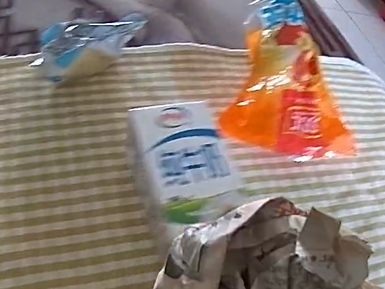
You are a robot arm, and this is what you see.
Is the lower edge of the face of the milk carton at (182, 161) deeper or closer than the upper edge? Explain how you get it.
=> Normal (right, down, forward): (0.21, -0.62, -0.75)
Result: closer
